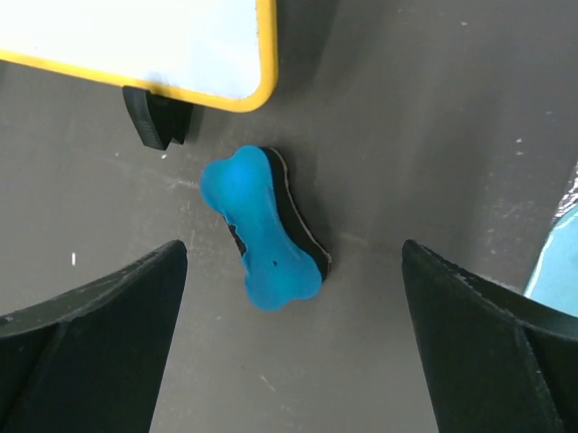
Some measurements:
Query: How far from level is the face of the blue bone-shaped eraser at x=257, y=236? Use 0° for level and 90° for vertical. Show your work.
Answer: Normal (right, down, forward): x=-0.29, y=0.19, z=-0.94
Up: x=-0.31, y=0.16, z=-0.94
Result: 2°
